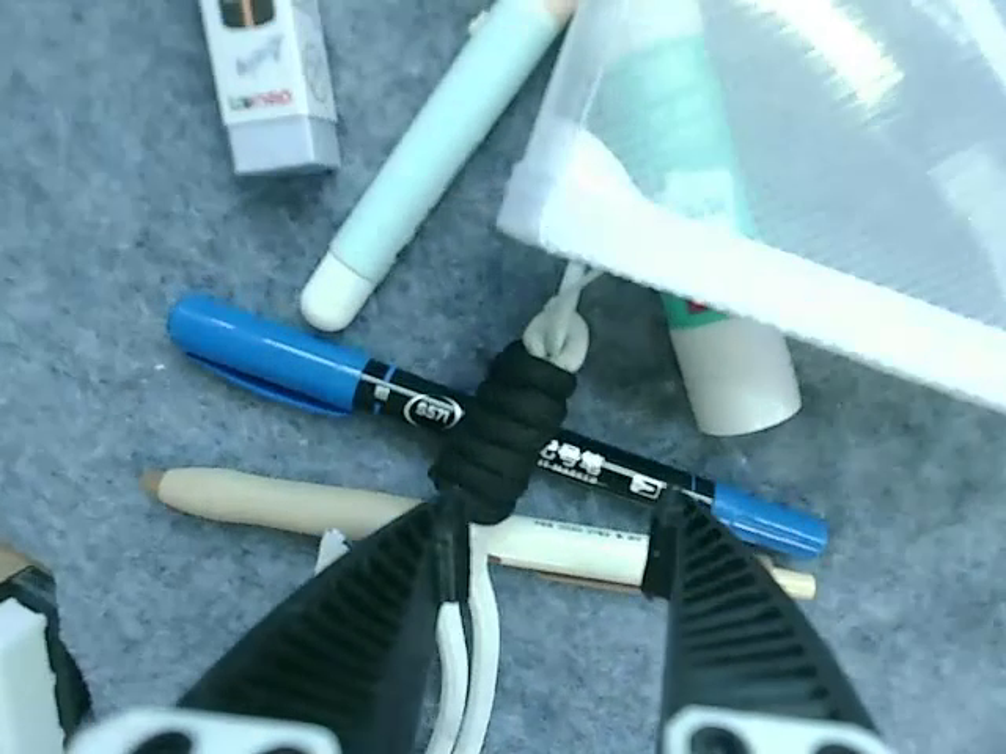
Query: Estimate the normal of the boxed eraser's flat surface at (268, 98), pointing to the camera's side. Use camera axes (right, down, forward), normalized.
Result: (-0.06, 0.28, -0.96)
